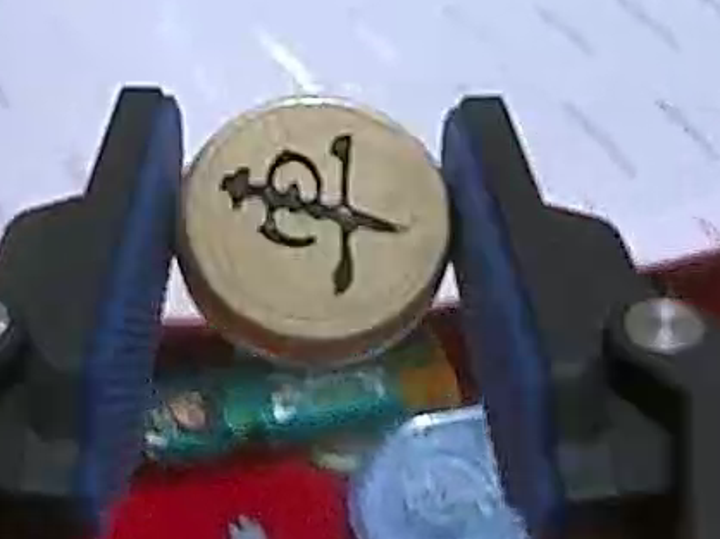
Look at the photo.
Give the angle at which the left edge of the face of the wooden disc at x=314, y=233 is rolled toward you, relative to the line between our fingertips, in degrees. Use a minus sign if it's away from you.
0
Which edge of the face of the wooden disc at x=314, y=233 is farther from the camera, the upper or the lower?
upper
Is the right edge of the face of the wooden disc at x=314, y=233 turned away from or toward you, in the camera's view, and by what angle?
2° away
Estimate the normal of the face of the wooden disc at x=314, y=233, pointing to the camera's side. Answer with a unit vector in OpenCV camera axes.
(0.08, -0.21, -0.97)
